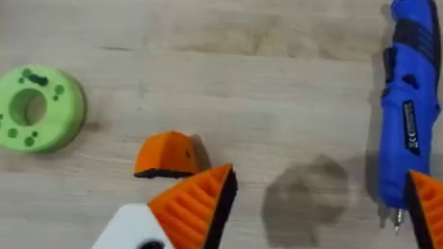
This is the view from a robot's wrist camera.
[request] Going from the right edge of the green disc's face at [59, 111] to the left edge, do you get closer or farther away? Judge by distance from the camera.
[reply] Farther away.
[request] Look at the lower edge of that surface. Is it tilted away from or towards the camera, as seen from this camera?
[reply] Towards.
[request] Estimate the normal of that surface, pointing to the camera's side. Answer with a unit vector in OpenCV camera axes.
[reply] (-0.25, -0.18, -0.95)
